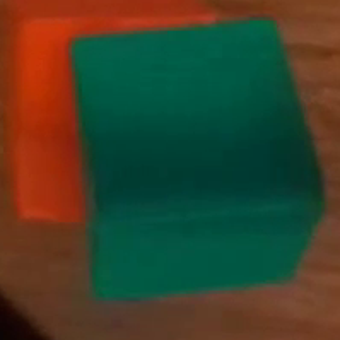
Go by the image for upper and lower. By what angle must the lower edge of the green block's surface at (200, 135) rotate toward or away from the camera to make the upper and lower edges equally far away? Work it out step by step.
Normal (right, down, forward): (0.04, -0.47, -0.88)
Result: Turn it 29° away from the camera

